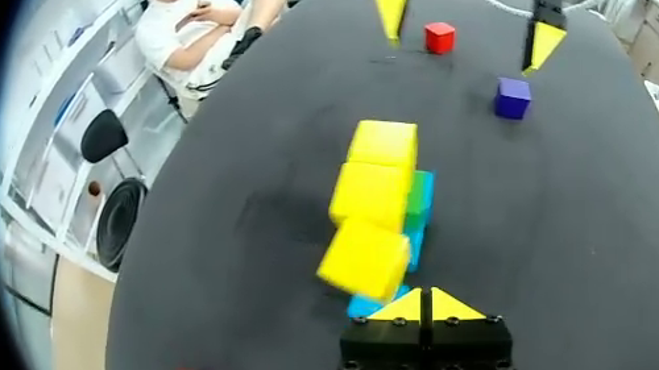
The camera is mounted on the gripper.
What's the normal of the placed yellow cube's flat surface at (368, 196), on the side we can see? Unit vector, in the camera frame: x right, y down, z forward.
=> [-0.26, -0.50, -0.83]
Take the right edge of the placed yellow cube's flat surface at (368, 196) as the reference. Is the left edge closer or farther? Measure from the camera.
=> farther
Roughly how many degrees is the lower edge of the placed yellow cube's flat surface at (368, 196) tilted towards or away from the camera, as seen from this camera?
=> 28 degrees towards the camera
